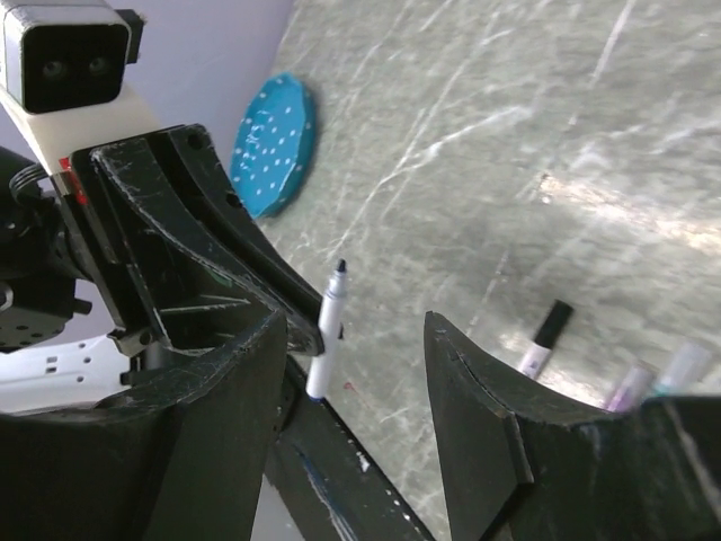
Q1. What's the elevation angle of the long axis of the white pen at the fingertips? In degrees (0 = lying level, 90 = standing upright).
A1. 20°

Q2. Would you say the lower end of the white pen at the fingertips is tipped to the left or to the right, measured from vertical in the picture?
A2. left

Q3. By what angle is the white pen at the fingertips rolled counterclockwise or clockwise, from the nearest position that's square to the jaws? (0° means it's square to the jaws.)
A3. CW by 12°

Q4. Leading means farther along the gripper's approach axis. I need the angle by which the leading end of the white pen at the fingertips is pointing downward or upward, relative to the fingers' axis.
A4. up by 73°

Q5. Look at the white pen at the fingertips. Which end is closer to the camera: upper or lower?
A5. upper

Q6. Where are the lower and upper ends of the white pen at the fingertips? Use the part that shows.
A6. (316,400) and (343,259)

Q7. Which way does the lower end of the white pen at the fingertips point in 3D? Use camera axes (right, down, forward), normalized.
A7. (-0.18, 0.81, 0.55)

